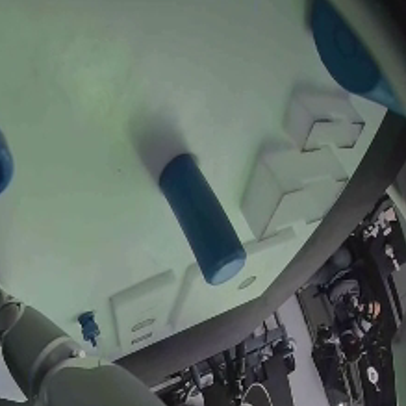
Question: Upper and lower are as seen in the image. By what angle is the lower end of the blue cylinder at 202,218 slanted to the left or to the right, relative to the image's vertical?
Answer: 26 degrees right

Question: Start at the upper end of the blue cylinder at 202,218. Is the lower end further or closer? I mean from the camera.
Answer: closer

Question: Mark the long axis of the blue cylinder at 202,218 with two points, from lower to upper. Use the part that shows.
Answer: 228,279 and 170,160

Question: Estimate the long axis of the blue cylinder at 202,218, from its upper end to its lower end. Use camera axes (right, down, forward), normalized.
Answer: [0.47, 0.75, -0.47]

